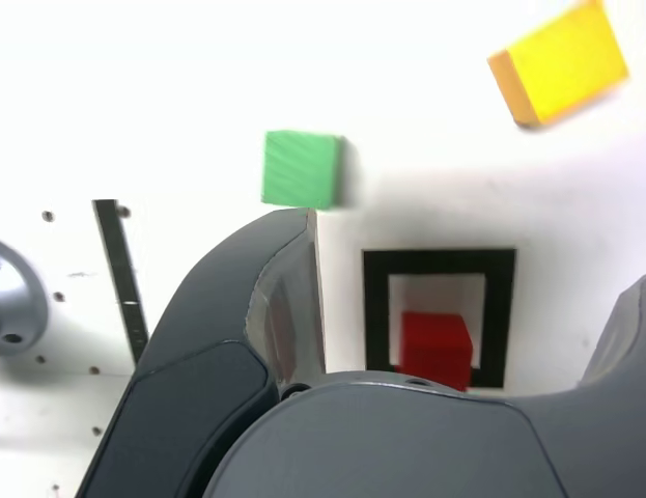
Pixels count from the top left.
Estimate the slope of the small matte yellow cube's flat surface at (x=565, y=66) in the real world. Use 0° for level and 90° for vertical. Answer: 2°.
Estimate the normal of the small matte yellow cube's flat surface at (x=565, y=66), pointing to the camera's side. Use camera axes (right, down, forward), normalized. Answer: x=-0.15, y=0.28, z=-0.95
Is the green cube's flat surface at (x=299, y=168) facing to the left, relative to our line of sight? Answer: Yes.
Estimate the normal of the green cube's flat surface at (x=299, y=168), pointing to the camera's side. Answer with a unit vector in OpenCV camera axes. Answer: x=-0.12, y=0.31, z=-0.94
